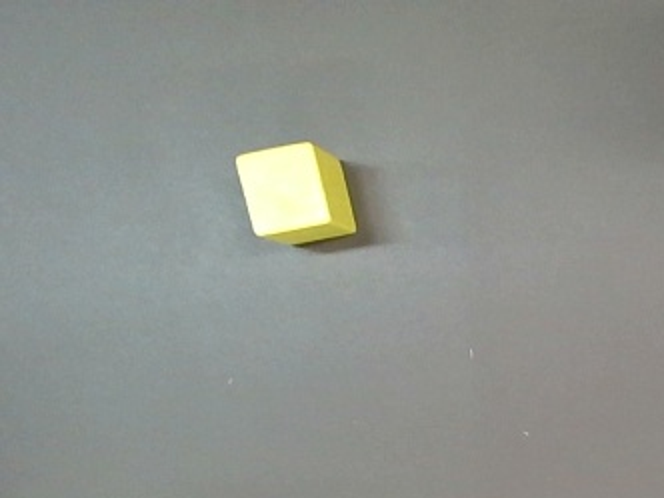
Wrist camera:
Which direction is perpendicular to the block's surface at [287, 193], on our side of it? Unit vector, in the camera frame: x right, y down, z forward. [-0.35, -0.12, -0.93]
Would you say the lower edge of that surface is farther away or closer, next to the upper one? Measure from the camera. closer
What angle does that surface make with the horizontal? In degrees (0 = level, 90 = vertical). 2°
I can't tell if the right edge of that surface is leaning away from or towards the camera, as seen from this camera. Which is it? towards the camera
